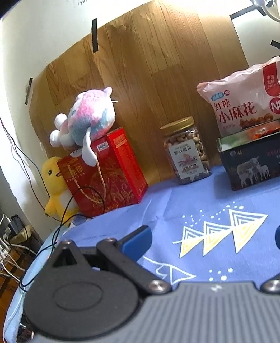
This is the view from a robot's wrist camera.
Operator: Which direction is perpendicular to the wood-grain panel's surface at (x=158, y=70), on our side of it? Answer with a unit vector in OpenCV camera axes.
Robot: [-0.28, 0.40, -0.88]
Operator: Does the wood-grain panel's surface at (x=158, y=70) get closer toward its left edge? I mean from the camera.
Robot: nope
